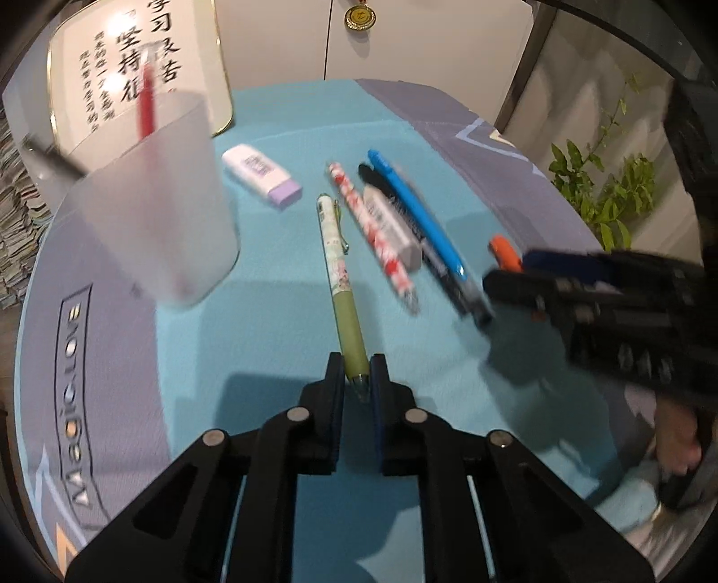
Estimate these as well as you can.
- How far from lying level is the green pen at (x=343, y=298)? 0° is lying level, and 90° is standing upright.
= 2°
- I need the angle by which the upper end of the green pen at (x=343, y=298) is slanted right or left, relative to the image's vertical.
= Left by 10°
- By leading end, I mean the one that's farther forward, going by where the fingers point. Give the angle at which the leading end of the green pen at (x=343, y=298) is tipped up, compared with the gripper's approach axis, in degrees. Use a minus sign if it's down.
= 44
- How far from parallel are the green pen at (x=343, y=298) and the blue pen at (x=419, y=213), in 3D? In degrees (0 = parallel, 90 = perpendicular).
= 12°
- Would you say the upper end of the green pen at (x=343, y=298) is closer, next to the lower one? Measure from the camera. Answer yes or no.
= No
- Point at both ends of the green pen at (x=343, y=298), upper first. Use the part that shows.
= (x=325, y=193) and (x=362, y=402)
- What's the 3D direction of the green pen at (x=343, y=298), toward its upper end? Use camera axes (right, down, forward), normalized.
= (-0.18, -0.84, 0.51)
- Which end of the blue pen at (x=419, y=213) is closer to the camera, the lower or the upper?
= Lower
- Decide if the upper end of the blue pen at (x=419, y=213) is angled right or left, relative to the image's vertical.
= Left
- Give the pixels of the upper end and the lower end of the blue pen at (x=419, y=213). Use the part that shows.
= (x=369, y=150) and (x=465, y=280)
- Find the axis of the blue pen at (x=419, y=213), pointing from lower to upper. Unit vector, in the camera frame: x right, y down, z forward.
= (-0.37, -0.81, 0.45)
